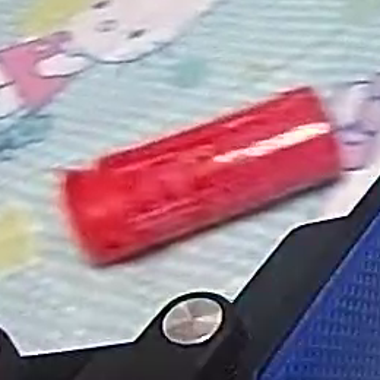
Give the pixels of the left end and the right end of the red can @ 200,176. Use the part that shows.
69,225 and 333,126
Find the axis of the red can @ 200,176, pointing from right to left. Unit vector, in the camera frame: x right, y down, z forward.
[-0.93, 0.36, 0.07]
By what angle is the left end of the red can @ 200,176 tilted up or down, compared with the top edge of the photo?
20° down
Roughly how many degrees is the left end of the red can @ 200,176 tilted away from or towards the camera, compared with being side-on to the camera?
3° away
